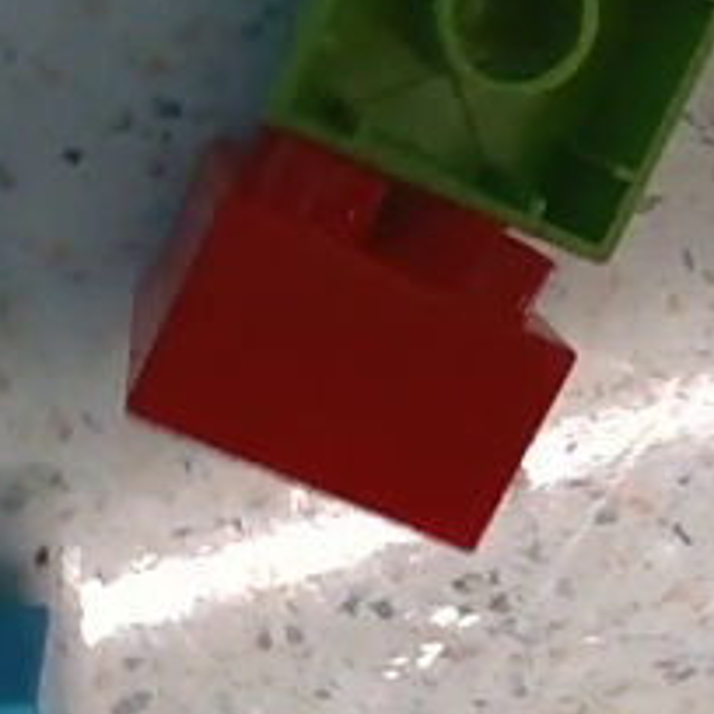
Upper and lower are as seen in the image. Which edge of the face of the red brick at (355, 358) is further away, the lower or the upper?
Lower.

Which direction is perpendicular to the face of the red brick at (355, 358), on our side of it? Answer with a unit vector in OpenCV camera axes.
(0.13, 0.27, -0.95)

